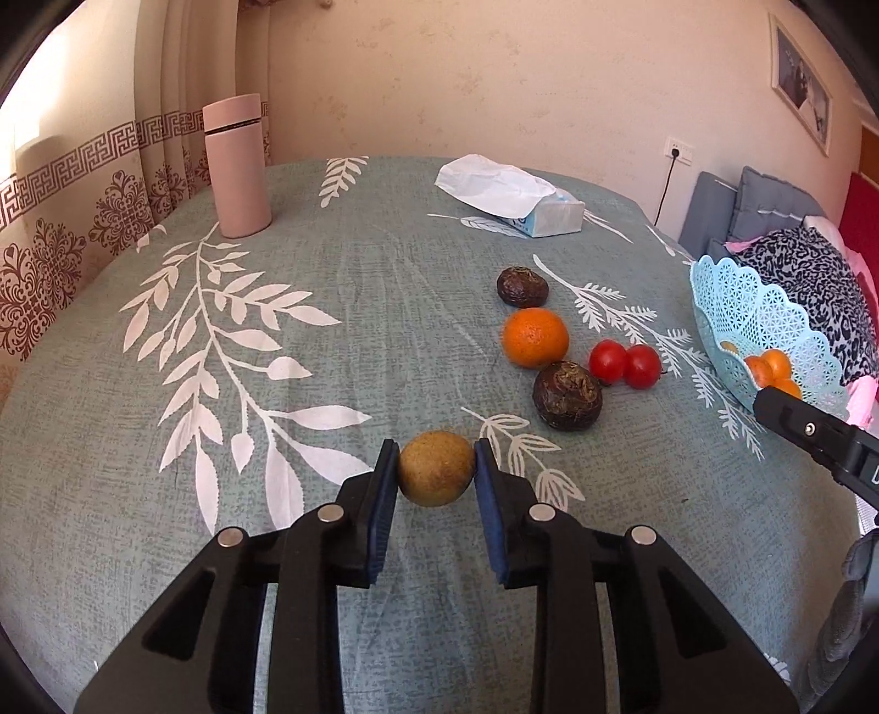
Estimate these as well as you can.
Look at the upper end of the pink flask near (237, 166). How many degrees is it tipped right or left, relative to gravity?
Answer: 0 degrees
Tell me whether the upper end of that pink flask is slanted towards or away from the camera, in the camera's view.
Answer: towards the camera
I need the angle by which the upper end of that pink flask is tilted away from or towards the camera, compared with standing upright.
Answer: 0 degrees
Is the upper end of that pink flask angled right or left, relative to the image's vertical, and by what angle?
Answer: 7 degrees left
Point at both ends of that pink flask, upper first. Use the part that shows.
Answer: (231, 97) and (248, 235)
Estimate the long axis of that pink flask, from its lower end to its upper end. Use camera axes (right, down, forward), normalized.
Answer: (0.09, -0.71, -0.70)
